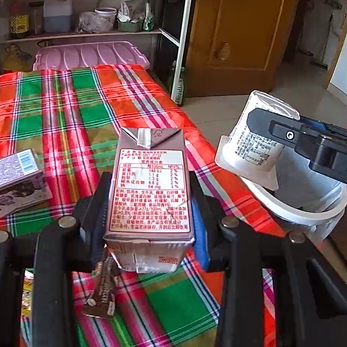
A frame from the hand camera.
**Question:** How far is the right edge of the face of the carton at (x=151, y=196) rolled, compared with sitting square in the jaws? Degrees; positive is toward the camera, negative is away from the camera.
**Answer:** -1

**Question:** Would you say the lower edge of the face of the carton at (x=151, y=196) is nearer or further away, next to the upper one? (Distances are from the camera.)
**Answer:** nearer

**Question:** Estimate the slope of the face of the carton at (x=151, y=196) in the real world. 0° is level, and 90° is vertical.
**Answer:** 6 degrees

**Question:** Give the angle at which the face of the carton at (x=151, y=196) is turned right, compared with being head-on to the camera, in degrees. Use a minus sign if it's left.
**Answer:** 3

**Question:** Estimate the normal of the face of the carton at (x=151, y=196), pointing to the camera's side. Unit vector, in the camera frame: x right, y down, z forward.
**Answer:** (0.11, -0.60, -0.79)

